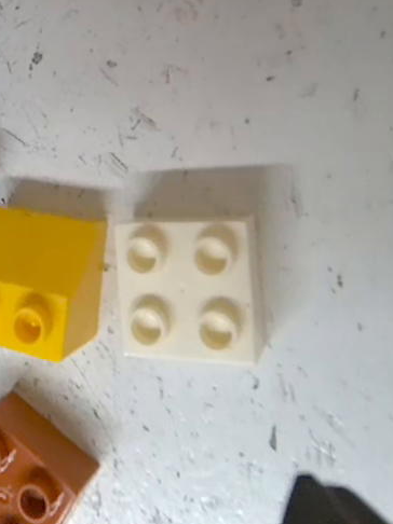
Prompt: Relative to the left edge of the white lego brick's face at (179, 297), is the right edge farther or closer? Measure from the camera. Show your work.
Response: Normal (right, down, forward): [-0.15, 0.14, -0.98]
Result: Closer

